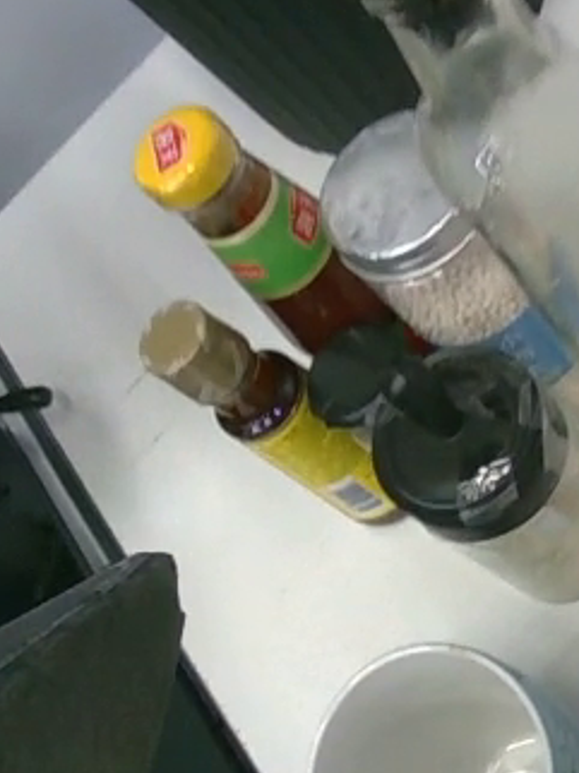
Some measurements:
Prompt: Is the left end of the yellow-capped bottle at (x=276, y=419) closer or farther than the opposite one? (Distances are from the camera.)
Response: Closer

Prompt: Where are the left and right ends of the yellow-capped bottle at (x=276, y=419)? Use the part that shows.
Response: (x=155, y=314) and (x=393, y=520)

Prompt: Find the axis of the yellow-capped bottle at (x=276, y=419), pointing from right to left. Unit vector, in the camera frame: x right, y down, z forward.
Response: [-0.57, -0.53, -0.63]

